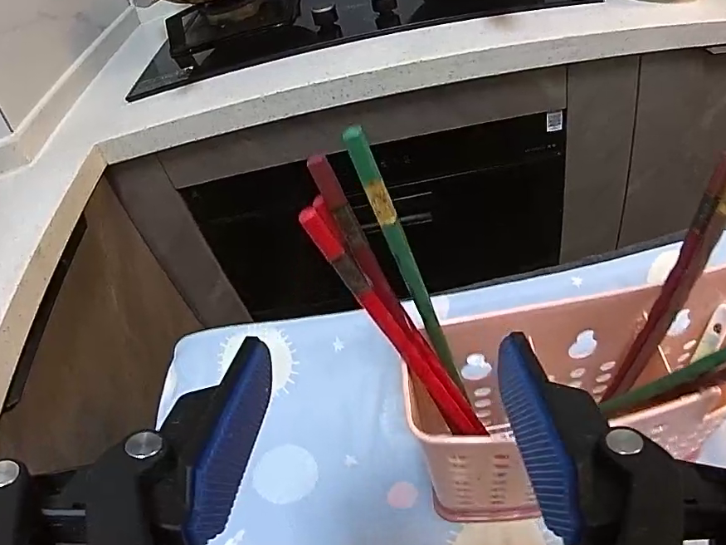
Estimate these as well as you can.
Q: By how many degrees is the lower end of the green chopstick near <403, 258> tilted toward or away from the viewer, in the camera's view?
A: 40° away from the viewer.
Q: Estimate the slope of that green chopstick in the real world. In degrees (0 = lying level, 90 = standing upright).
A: 73°.
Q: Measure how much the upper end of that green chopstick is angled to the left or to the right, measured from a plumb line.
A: 9° to the left.
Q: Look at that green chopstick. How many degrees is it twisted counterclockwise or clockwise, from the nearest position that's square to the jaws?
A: 21° counterclockwise.
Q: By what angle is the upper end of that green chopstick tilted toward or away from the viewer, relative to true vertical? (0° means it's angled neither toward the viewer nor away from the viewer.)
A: 15° away from the viewer.
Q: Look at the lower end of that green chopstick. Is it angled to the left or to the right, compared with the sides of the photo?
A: To the right.
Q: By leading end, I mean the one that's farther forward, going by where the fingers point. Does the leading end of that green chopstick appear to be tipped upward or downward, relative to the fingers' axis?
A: Downward.
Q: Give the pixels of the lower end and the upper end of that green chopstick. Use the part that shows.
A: <458, 388> and <348, 126>
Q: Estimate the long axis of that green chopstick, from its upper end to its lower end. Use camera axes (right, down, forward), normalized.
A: x=0.35, y=0.72, z=0.60
